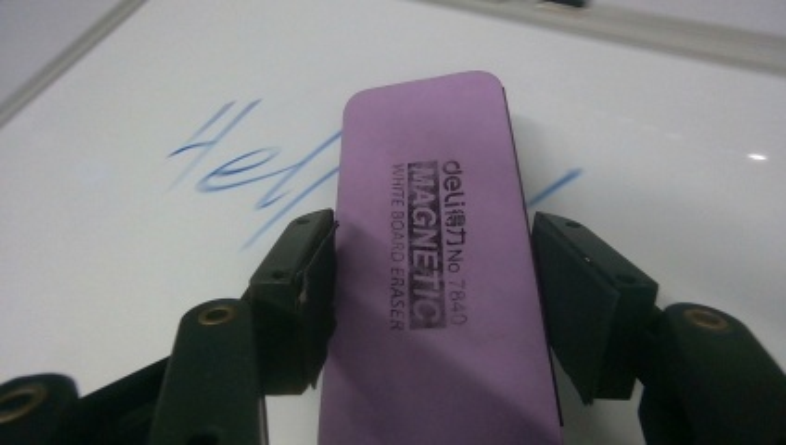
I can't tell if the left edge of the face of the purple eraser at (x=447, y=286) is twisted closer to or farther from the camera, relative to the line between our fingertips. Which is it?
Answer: farther
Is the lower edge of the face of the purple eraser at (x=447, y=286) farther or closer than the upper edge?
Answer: closer
